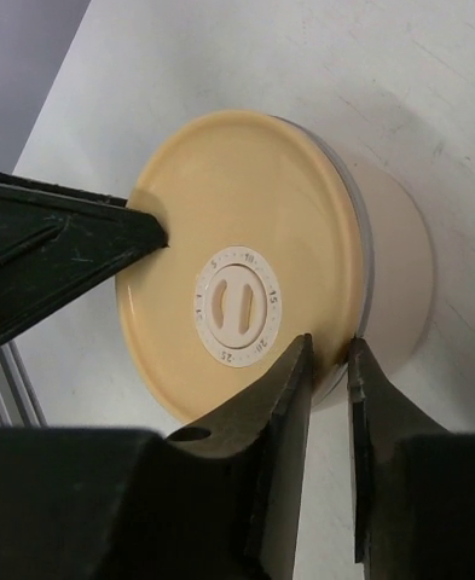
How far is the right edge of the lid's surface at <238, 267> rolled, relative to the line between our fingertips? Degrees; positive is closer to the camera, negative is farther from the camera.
30
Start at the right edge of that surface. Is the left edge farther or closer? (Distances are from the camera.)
Farther.
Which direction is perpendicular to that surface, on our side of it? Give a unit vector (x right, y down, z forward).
x=-0.69, y=0.02, z=-0.72
